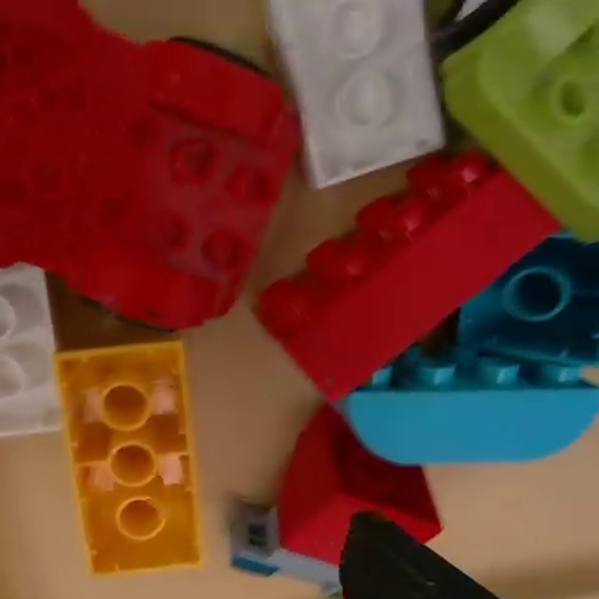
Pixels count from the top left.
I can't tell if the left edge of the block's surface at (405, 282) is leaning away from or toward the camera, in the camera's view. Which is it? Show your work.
Normal (right, down, forward): (0.22, 0.09, -0.97)
Result: Toward.
